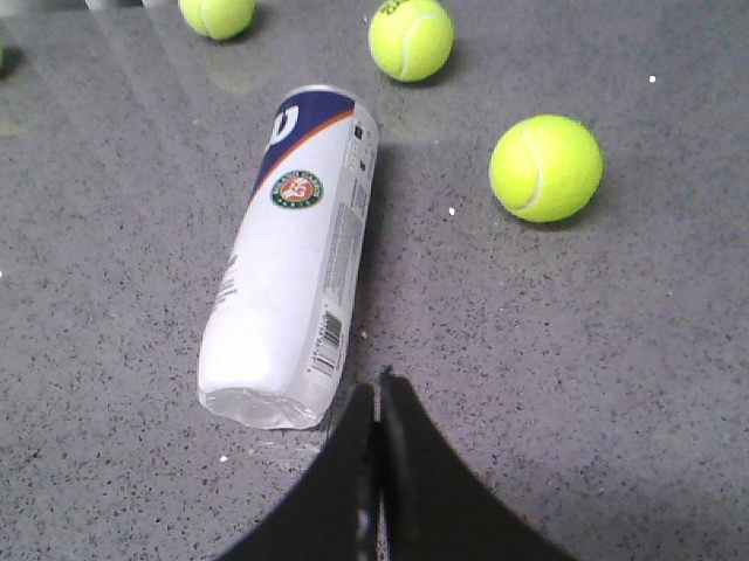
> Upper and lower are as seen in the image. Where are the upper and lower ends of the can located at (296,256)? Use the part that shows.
(339,88) and (251,426)
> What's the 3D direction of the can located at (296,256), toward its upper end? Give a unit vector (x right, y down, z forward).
x=0.14, y=-0.84, z=0.52
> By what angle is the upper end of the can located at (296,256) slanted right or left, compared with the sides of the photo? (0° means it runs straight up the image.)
15° right
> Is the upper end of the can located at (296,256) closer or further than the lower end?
Further
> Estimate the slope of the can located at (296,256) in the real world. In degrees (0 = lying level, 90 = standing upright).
3°
